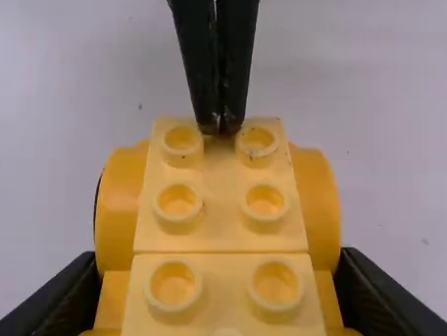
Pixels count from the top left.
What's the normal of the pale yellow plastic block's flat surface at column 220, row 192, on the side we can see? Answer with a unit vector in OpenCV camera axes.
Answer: [0.02, -0.62, -0.79]
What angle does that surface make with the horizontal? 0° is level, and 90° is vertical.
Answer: 1 deg
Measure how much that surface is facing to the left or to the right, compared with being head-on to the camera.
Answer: Right by 1 deg
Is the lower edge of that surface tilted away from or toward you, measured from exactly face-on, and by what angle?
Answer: Toward by 35 deg
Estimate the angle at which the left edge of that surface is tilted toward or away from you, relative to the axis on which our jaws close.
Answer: Toward by 2 deg
